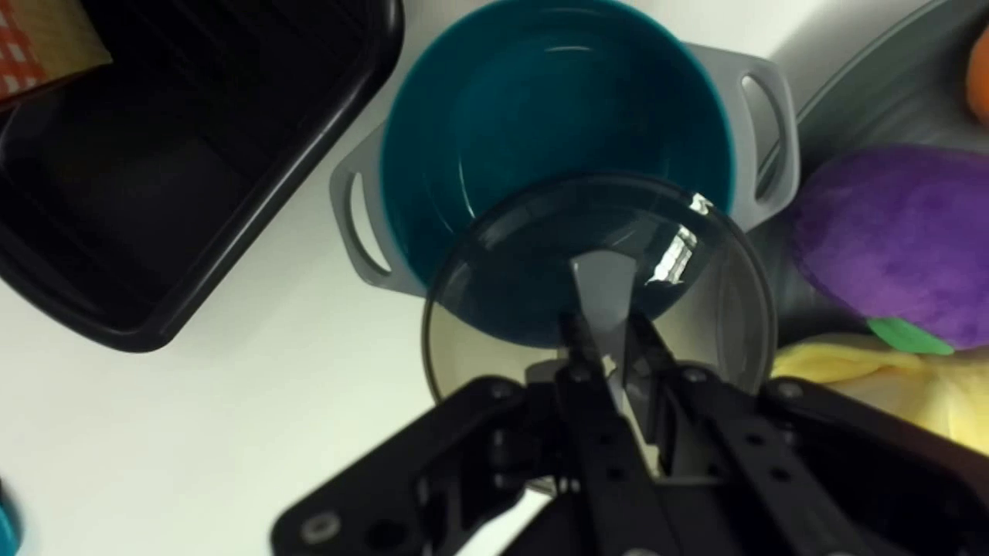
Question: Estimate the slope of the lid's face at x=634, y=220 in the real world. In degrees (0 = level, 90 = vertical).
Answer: 3 degrees

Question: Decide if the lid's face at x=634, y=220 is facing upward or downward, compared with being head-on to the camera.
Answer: Down

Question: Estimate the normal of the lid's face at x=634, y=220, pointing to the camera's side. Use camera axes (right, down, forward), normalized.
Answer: [-0.12, 0.30, -0.95]

